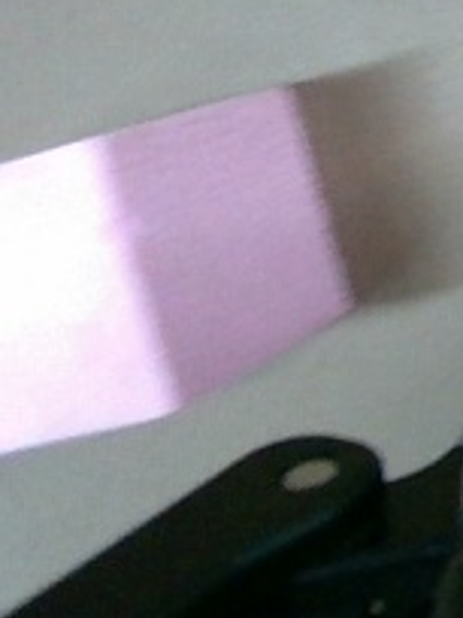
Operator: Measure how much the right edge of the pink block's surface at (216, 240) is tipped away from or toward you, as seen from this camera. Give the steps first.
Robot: Normal (right, down, forward): (0.73, -0.14, -0.66)
Result: away by 48°
